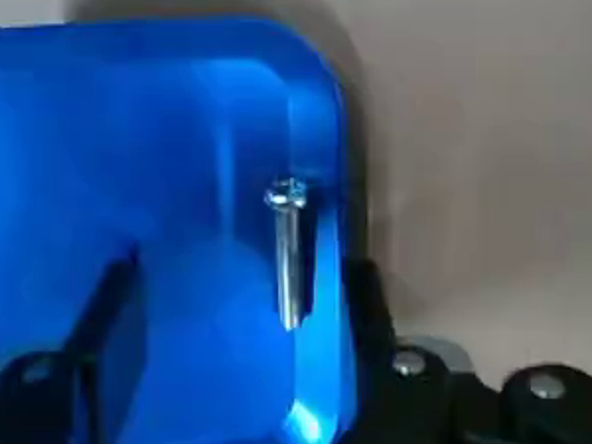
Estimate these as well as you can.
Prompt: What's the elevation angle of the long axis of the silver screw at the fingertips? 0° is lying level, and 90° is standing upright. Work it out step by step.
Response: Ends: lower [292, 330]; upper [285, 179]
Axis, upper to lower (right, down, forward): (0.04, 0.91, 0.42)
Up: (-0.26, 0.44, -0.86)
Result: 1°.

